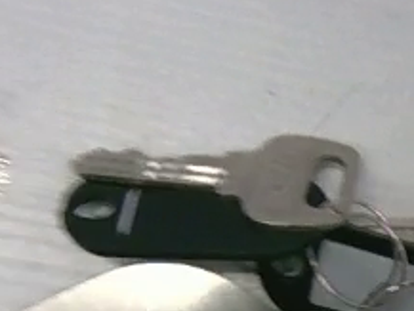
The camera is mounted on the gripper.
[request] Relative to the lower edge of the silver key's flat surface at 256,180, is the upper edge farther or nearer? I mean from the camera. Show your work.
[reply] Normal (right, down, forward): (-0.10, -0.23, -0.97)
Result: Farther
